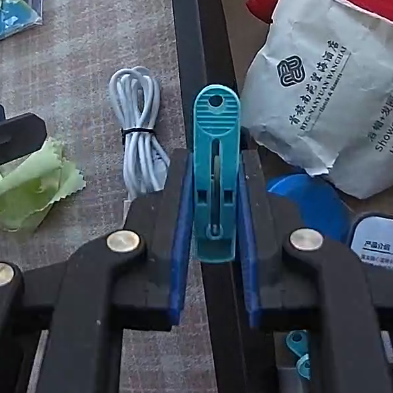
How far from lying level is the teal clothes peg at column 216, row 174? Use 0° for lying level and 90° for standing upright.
20°.
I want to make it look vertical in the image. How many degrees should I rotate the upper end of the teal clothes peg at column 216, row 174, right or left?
0°.
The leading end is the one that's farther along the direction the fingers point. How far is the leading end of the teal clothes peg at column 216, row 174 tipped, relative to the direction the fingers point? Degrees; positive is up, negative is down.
75
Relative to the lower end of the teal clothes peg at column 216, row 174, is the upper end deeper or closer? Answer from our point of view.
Closer.
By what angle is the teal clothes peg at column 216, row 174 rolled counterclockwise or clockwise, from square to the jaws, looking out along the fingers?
0°.
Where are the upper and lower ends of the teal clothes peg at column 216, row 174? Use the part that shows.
column 216, row 84 and column 215, row 263
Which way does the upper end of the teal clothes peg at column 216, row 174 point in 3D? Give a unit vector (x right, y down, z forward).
(0.00, -0.94, -0.33)
